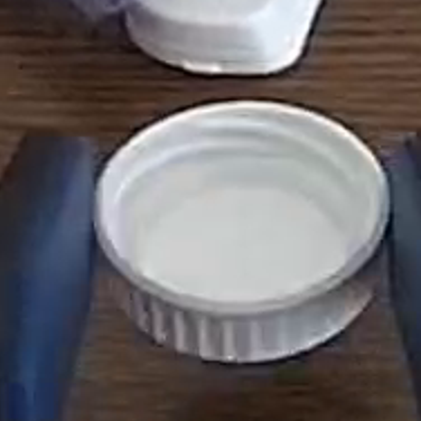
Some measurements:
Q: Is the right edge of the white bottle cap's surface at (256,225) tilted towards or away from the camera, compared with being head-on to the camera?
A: Towards the camera.
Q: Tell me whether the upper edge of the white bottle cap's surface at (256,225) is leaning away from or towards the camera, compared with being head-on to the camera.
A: Away from the camera.
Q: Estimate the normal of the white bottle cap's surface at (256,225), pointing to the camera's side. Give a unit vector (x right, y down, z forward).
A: [-0.13, -0.66, -0.74]
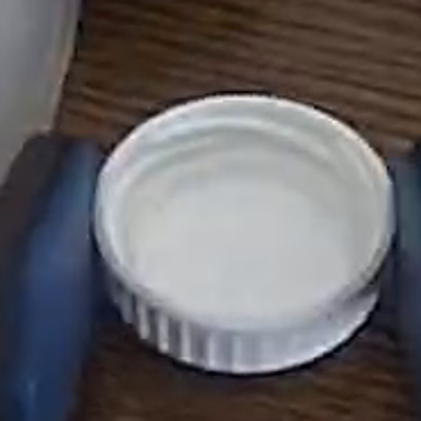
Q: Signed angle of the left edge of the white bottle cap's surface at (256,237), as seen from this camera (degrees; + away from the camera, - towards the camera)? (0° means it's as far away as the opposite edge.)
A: 1
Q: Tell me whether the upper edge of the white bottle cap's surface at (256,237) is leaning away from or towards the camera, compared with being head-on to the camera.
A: Away from the camera.
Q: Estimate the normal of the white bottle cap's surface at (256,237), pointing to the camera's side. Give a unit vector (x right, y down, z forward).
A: [-0.03, -0.59, -0.81]
